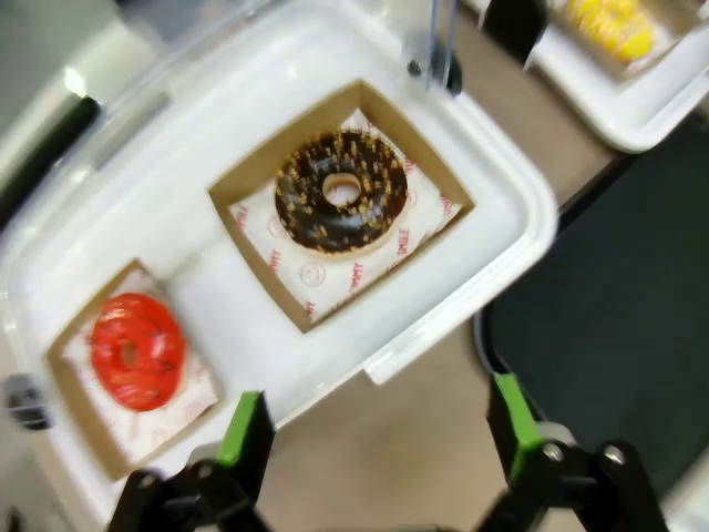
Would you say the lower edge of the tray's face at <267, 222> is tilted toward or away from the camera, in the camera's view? Toward the camera.
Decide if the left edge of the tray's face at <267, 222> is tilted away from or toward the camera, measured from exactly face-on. Away from the camera.
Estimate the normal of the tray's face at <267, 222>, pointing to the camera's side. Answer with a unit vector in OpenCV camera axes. x=-0.12, y=-0.16, z=-0.98
